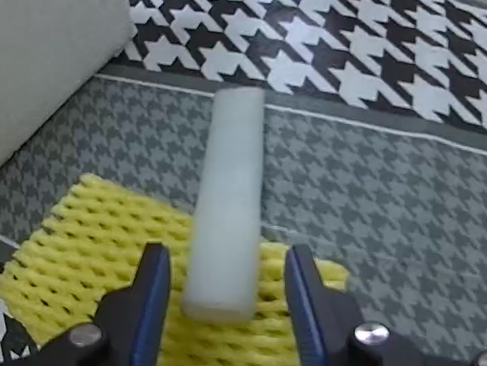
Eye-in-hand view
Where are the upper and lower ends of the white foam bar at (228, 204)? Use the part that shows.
(239, 86) and (217, 322)
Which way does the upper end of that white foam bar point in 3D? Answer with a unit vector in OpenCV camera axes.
[0.04, -0.73, 0.69]
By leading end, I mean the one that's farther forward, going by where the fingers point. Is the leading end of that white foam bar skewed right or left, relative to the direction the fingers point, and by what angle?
5 deg right
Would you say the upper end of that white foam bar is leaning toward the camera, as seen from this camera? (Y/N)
N
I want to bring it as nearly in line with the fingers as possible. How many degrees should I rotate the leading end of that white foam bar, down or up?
Turn it 27 deg down
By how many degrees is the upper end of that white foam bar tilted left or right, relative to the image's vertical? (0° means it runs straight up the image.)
5 deg right
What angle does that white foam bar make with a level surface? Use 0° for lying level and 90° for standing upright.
9 deg
